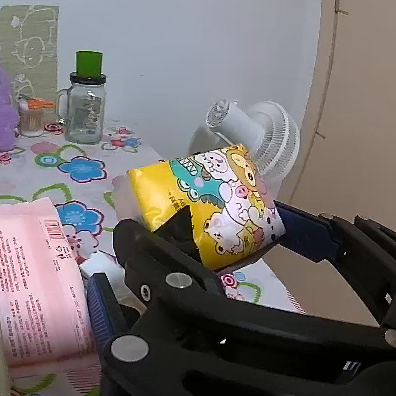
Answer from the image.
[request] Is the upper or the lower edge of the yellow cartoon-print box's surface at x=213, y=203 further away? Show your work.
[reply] Normal (right, down, forward): x=0.52, y=-0.36, z=-0.77
Result: upper
